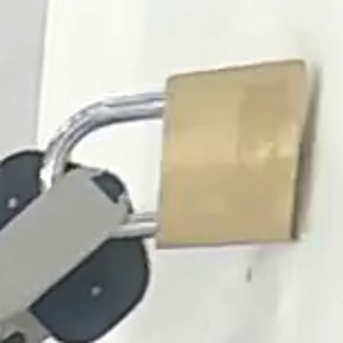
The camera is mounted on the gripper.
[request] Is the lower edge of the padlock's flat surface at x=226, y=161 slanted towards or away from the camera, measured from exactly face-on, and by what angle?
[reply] Towards the camera by 4 degrees
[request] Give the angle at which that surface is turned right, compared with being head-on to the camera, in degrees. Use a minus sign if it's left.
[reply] 5
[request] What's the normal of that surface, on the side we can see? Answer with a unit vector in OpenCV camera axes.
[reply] [0.05, -0.06, -1.00]
